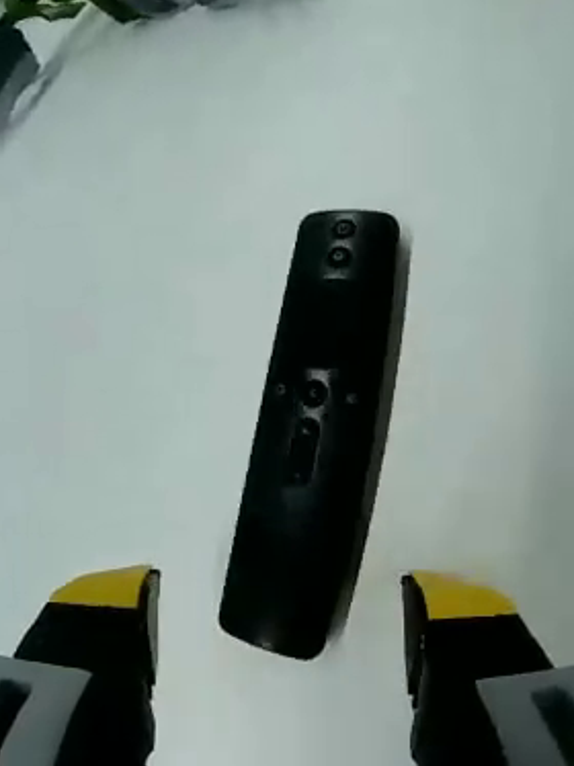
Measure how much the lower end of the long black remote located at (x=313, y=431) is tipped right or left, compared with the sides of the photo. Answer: 10° left.
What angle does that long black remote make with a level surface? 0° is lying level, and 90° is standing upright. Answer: 0°.
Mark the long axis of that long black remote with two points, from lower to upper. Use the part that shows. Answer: (x=270, y=653) and (x=349, y=207)
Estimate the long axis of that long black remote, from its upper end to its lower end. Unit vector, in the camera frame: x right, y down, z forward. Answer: x=-0.18, y=0.97, z=-0.15
